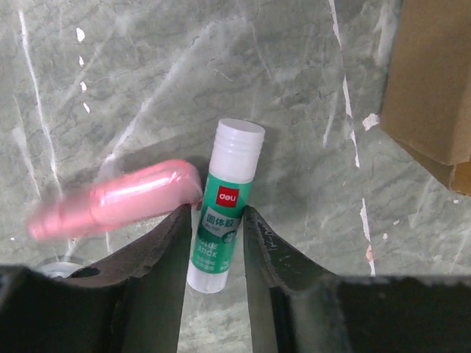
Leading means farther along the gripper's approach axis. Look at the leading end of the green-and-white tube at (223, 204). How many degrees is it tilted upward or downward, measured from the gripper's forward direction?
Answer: 60 degrees up.
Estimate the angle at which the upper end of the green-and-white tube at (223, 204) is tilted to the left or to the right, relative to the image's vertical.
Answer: 13 degrees right.
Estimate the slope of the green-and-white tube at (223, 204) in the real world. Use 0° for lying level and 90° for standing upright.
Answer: 1 degree.
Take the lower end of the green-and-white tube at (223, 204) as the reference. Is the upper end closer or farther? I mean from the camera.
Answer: Closer.
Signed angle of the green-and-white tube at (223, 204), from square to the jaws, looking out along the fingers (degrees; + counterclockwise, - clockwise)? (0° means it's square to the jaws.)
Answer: -13
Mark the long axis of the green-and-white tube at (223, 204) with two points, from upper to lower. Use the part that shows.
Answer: (243, 120) and (203, 292)
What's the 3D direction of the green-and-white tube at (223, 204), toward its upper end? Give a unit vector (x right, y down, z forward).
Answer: [0.22, -0.91, -0.36]
